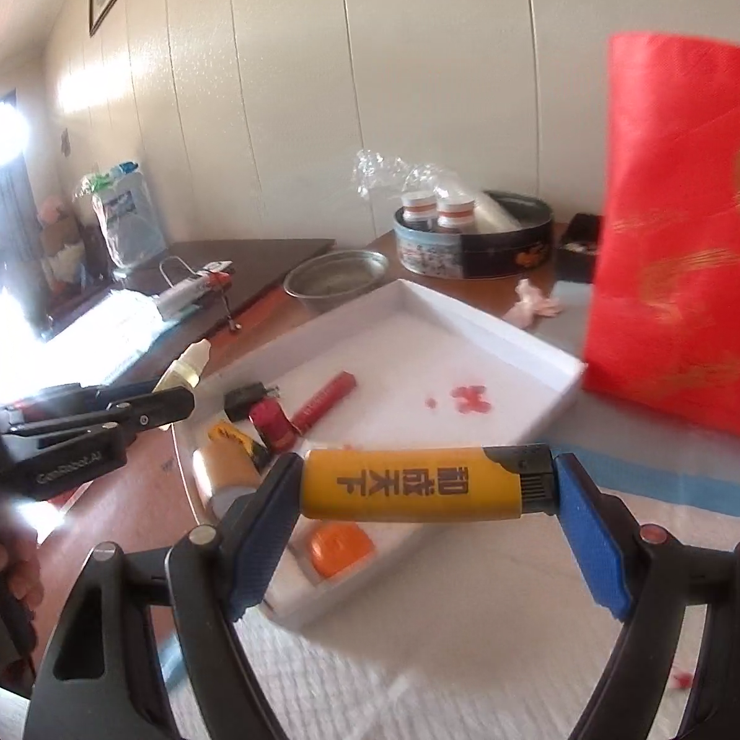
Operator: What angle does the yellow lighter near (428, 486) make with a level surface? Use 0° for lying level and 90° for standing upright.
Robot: 3 degrees
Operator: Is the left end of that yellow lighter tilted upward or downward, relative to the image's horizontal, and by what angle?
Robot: 2 degrees downward
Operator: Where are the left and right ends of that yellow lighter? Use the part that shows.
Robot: (300, 484) and (556, 477)
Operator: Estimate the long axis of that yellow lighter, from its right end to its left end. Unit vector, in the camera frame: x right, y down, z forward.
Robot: x=-0.98, y=0.03, z=0.18
